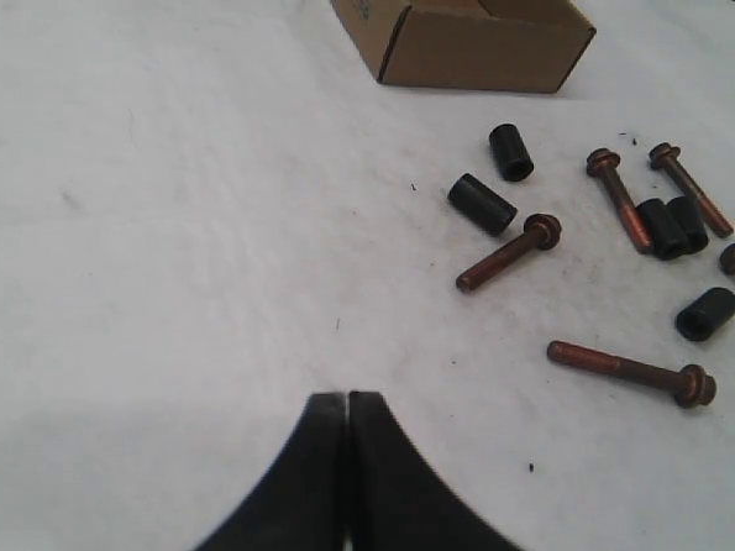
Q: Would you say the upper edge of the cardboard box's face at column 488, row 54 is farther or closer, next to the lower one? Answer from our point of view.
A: Closer
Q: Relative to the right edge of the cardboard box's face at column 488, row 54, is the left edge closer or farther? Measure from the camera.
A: Closer
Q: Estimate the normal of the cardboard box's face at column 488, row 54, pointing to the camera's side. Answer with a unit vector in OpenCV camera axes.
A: x=0.35, y=0.78, z=-0.51
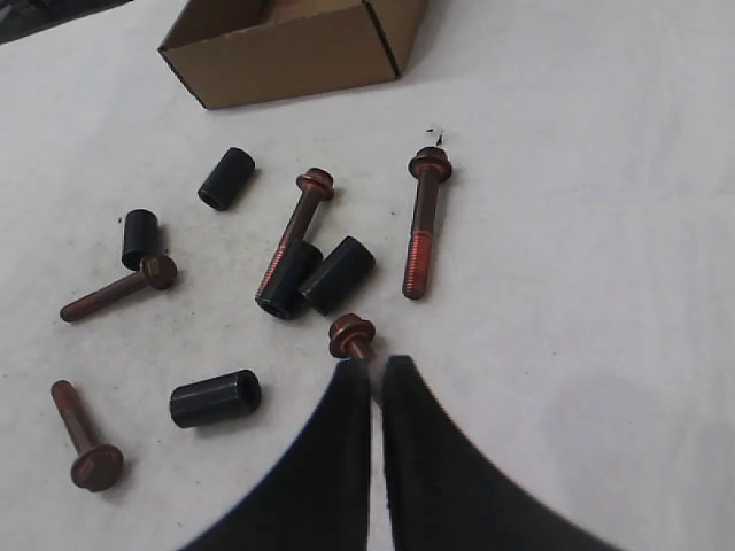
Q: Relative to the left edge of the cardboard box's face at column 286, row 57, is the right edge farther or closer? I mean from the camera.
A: Closer
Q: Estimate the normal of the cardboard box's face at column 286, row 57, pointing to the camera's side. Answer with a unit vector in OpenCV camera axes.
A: x=-0.21, y=0.87, z=-0.45
